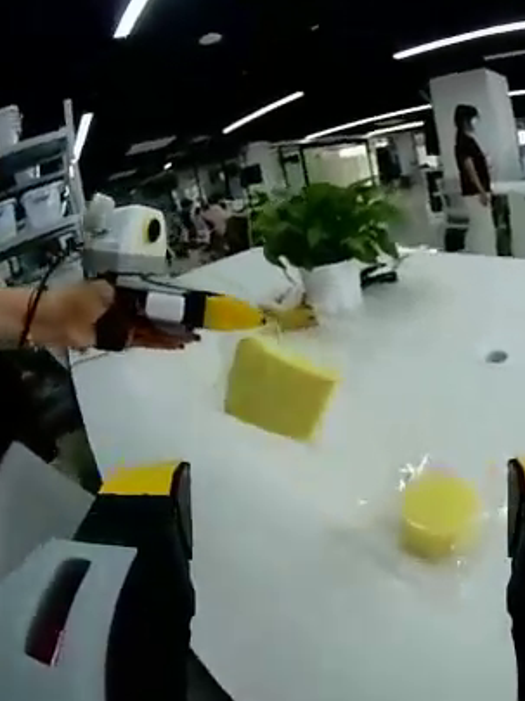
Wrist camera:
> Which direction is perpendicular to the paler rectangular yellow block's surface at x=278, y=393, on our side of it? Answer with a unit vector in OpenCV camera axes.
[-0.25, 0.21, -0.94]
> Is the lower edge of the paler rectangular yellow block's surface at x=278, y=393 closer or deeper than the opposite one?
Deeper
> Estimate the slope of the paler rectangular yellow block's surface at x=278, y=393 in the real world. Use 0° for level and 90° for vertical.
74 deg
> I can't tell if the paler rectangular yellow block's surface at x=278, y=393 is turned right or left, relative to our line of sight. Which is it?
Left
